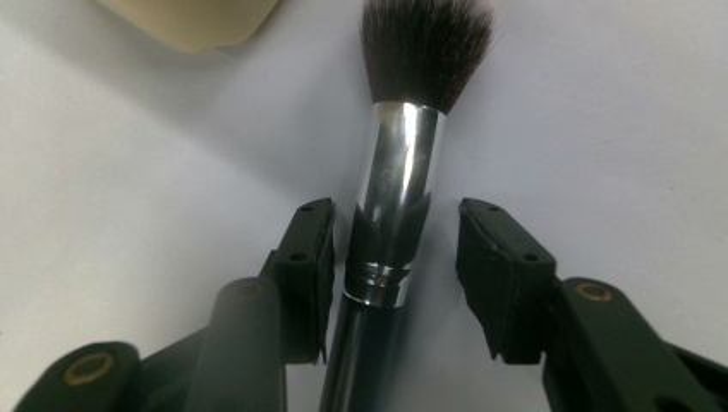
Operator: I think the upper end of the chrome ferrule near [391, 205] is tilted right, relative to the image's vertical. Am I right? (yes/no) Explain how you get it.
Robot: Ends: upper [412, 103]; lower [370, 305]
Result: Yes.
